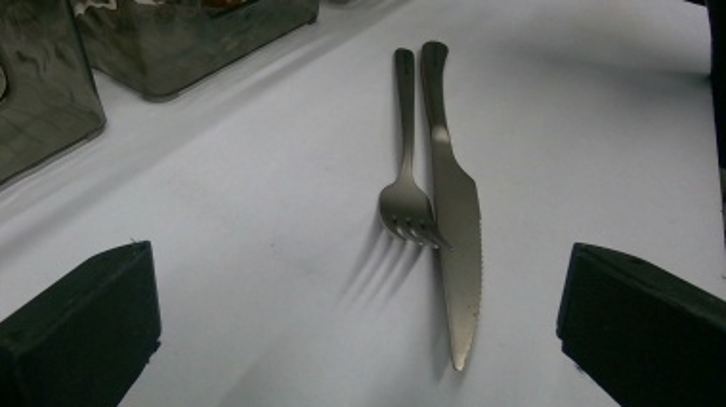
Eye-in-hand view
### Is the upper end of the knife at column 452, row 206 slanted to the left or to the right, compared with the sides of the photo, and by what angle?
9° left.

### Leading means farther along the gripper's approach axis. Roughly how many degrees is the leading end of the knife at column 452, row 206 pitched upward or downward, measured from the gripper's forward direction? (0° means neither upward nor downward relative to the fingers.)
31° up.

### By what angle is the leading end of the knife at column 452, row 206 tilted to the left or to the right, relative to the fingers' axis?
6° right.

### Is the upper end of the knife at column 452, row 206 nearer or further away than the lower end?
Further away.

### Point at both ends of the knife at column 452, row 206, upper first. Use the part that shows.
column 426, row 43 and column 476, row 369

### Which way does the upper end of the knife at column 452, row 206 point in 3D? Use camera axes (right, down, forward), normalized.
[0.03, -0.71, 0.71]

